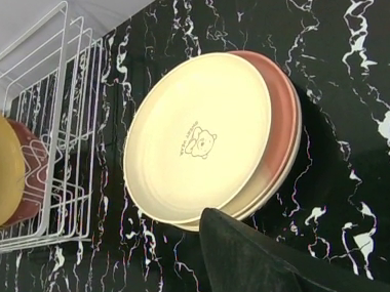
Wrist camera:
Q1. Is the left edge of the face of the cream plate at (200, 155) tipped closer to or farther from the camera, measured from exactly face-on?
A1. Farther.

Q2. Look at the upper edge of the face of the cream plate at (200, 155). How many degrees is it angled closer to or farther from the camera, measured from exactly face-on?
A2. 18 degrees farther.

